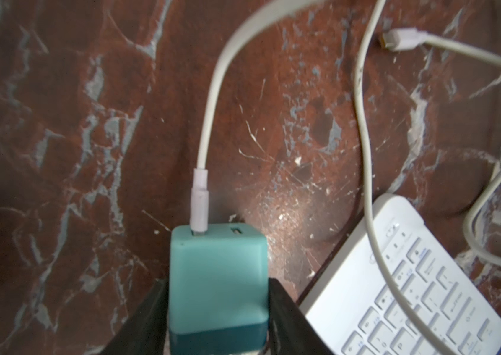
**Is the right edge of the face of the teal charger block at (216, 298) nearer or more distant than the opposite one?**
more distant

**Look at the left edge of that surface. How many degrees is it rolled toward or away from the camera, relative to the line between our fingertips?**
toward by 12°

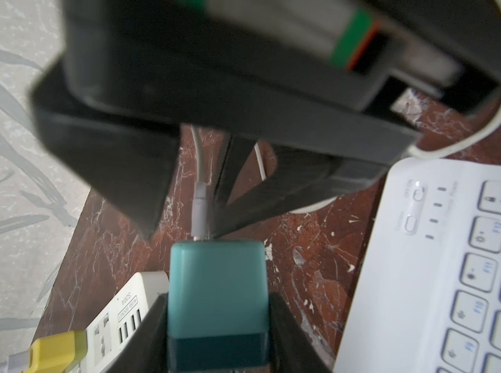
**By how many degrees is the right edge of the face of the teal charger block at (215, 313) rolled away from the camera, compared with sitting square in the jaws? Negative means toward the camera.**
6

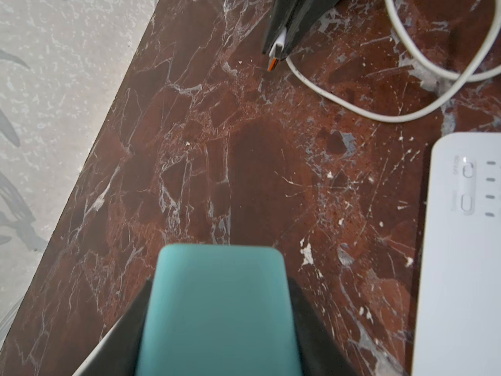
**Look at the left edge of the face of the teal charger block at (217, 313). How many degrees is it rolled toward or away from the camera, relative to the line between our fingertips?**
toward by 6°

